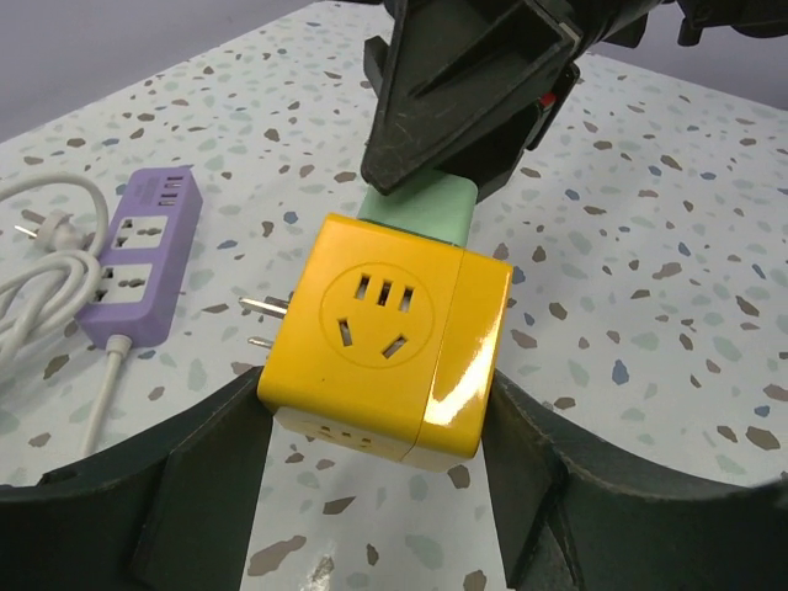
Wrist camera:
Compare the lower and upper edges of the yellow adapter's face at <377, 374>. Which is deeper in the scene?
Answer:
upper
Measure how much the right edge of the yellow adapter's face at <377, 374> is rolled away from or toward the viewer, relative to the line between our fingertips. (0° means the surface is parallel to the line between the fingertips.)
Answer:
away by 2 degrees
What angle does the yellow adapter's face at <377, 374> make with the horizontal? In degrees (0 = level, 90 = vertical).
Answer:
12 degrees
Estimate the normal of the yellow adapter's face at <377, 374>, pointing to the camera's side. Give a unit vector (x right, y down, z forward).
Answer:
[0.03, -0.46, -0.89]
